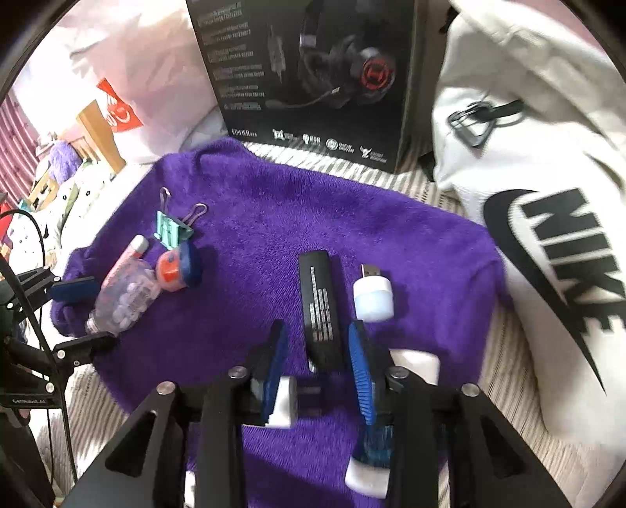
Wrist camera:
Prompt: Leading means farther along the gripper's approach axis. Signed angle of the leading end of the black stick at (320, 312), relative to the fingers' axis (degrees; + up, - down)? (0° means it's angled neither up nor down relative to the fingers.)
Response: 47

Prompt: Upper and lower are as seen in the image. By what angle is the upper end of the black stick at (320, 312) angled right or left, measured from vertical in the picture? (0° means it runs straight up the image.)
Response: 10° left.

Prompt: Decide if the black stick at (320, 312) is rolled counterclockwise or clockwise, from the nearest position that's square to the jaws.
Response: Counterclockwise.

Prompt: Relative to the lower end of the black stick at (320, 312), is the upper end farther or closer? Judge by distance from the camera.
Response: Farther.

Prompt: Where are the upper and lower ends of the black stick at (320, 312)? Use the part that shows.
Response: (310, 251) and (331, 373)

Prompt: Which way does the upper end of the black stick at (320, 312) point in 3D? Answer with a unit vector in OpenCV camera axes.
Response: [-0.14, -0.85, 0.51]

